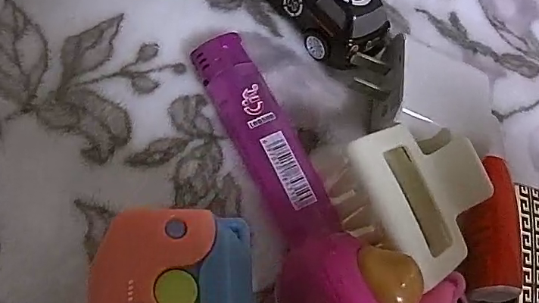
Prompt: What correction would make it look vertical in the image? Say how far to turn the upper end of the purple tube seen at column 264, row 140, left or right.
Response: turn it right by 28 deg

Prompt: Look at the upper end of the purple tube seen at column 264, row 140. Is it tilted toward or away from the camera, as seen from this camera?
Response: away from the camera

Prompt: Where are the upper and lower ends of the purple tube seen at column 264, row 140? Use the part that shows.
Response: column 209, row 40 and column 315, row 243

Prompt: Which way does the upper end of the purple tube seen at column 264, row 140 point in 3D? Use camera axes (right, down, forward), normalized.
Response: x=-0.45, y=-0.88, z=0.16

